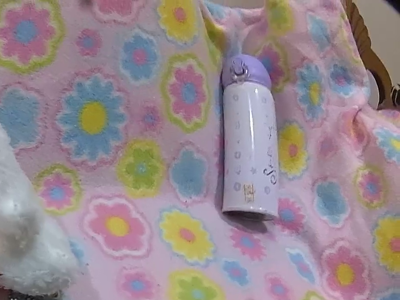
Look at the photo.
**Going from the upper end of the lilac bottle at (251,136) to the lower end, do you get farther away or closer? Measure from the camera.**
closer

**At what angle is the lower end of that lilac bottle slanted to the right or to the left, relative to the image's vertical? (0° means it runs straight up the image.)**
2° right

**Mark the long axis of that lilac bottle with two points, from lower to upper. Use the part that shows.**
(250,218) and (243,54)

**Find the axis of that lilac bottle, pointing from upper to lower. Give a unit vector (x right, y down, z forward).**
[-0.06, 0.93, -0.36]

